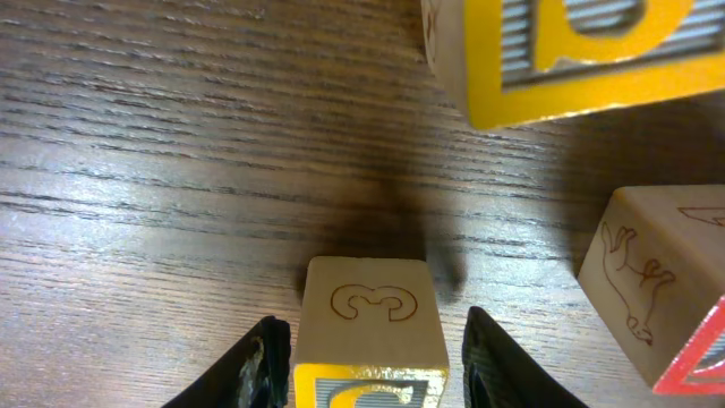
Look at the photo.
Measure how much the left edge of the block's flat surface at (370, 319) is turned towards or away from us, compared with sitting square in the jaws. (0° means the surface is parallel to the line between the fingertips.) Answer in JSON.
{"direction": "towards", "degrees": 3}

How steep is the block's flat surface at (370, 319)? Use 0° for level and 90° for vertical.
89°

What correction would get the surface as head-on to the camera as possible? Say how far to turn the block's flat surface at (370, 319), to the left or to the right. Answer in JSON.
{"turn": "left", "degrees": 5}

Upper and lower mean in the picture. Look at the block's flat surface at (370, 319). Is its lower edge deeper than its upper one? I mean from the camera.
no

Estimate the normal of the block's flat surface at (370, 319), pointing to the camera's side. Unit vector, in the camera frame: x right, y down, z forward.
[0.06, -0.82, -0.56]

